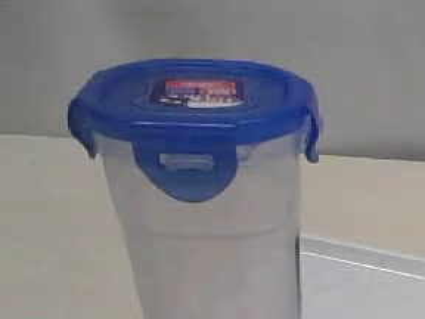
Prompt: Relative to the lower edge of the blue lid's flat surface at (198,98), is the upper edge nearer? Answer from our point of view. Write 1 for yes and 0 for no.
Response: 0

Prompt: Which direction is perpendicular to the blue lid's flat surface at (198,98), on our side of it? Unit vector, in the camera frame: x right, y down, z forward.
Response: (-0.07, -0.93, -0.37)

